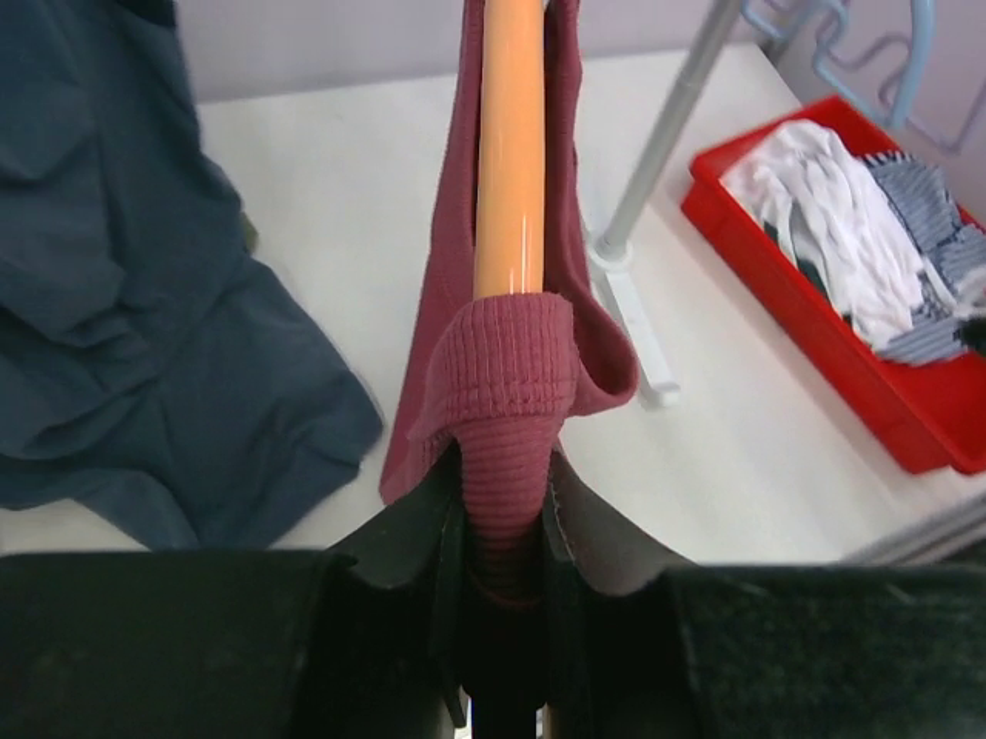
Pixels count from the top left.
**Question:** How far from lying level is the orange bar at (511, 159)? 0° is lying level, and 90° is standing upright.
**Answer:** 15°

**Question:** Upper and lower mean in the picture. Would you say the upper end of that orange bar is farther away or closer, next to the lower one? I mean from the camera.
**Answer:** farther away

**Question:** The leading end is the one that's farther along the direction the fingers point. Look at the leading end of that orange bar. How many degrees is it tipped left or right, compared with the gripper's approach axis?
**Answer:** right by 2°

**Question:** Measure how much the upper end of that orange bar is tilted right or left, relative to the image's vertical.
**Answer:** right by 2°

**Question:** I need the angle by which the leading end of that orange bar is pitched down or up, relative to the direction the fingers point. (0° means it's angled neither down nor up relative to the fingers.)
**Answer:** up by 30°

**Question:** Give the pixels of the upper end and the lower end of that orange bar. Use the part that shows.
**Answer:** (515, 0) and (507, 298)

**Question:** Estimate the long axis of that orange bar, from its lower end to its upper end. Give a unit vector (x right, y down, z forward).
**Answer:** [0.03, -0.98, 0.18]

